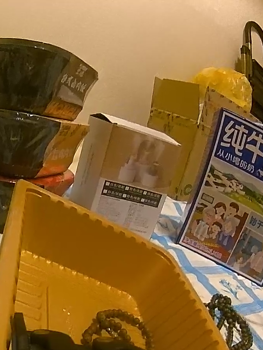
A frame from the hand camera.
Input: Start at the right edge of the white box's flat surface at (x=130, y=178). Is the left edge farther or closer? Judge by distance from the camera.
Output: closer
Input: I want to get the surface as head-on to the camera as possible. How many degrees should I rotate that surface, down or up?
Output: turn it up by 18°
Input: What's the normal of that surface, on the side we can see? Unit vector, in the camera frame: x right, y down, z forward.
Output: x=0.37, y=0.27, z=-0.89
